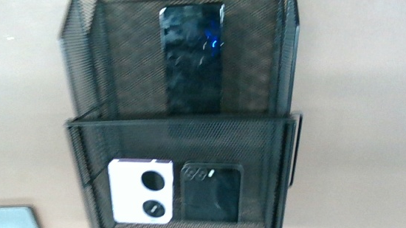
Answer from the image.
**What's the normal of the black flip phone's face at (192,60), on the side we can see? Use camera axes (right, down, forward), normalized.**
x=-0.03, y=0.30, z=-0.95

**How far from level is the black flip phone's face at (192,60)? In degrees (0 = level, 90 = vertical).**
3 deg.

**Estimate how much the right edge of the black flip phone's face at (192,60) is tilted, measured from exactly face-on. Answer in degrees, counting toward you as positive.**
4

